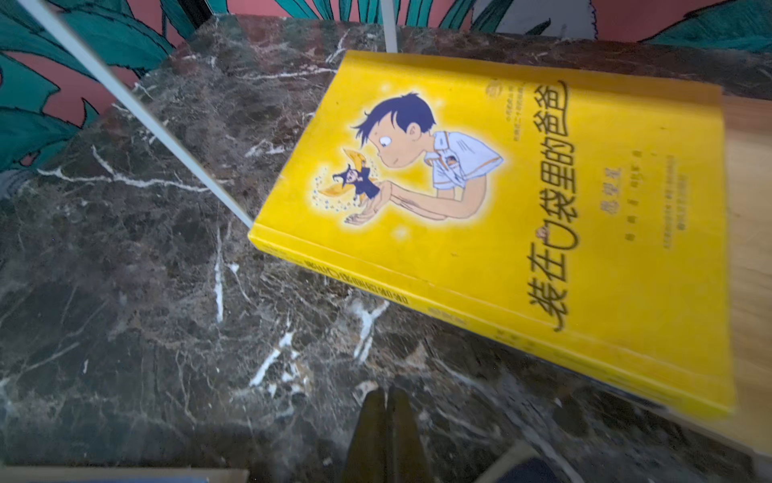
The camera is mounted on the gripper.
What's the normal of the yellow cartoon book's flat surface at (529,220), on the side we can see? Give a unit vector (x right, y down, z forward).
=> [-0.19, -0.43, -0.89]
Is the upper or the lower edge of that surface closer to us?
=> the lower edge
